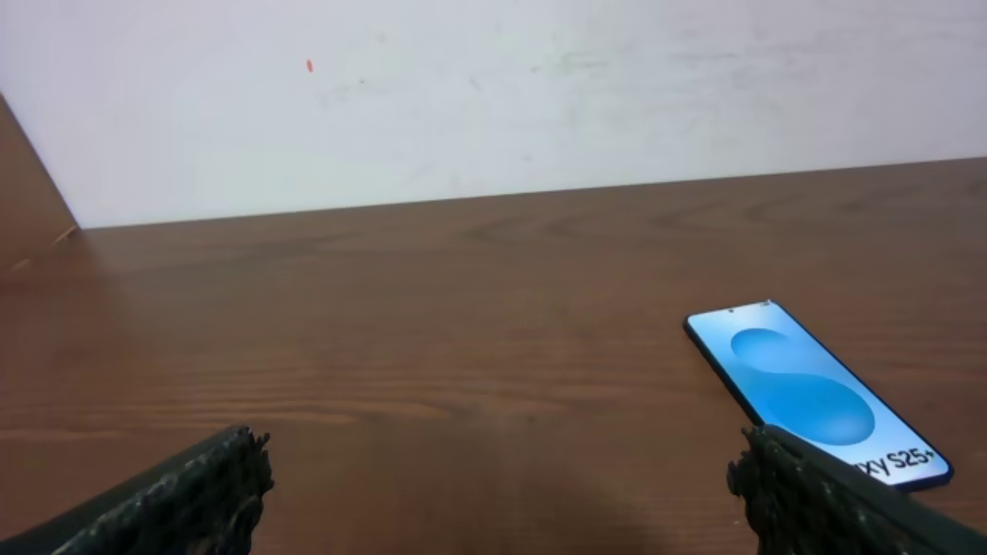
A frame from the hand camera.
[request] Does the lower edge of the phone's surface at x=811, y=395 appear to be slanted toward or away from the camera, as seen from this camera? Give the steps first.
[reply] Normal (right, down, forward): [-0.12, -0.84, -0.53]
Result: Toward.
